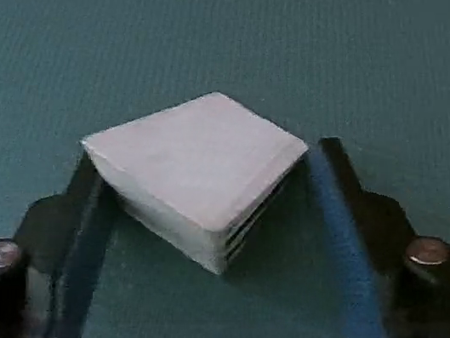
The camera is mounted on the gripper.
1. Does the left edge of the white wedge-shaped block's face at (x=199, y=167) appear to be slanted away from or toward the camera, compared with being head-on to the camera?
toward the camera
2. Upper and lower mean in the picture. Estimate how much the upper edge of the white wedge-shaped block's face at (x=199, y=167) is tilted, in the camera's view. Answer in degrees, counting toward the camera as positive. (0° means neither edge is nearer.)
-42
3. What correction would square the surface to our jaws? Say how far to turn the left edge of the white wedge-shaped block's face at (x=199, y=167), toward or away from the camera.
turn it 8° away from the camera
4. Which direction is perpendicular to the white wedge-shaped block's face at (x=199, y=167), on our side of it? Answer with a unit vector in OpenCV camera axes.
[0.16, -0.67, -0.73]
